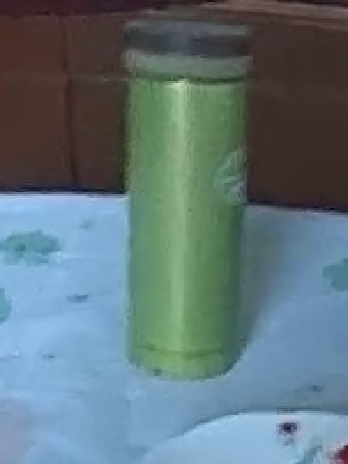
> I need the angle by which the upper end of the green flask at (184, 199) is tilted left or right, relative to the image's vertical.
left by 1°
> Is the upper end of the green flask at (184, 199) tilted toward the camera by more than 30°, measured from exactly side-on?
no
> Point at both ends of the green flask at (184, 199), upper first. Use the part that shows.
(179, 19) and (184, 380)
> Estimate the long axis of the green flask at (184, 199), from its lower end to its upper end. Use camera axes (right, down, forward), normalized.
x=0.01, y=-0.94, z=-0.33
